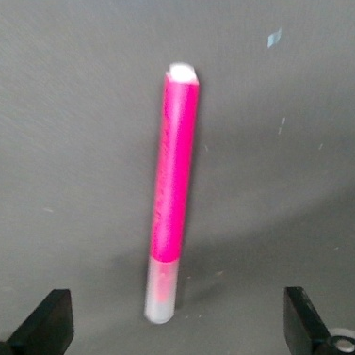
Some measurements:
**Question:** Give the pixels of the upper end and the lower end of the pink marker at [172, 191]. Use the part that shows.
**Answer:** [184, 63] and [159, 323]

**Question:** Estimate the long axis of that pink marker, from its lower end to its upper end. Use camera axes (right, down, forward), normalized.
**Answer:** x=0.09, y=-0.97, z=-0.24

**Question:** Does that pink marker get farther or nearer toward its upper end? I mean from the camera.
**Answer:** Nearer

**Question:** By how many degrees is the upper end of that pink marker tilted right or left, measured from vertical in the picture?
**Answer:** 5 degrees right

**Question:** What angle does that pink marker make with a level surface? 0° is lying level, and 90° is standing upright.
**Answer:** 3 degrees

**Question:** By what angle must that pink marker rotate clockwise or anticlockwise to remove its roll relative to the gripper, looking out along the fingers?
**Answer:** Turn it 7 degrees anticlockwise

